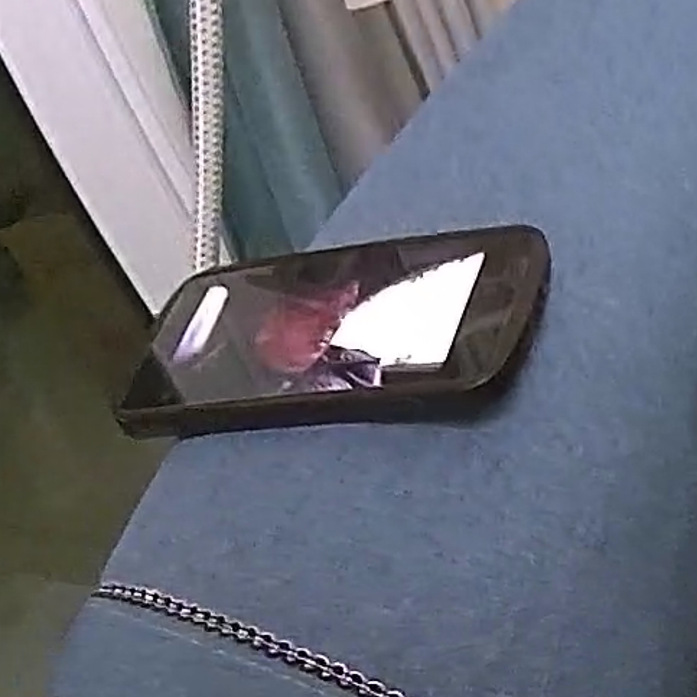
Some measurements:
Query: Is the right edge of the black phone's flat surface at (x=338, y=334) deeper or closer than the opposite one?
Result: closer
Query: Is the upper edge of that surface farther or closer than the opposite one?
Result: farther
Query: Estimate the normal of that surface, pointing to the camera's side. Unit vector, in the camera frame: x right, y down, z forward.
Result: [-0.39, -0.69, -0.61]
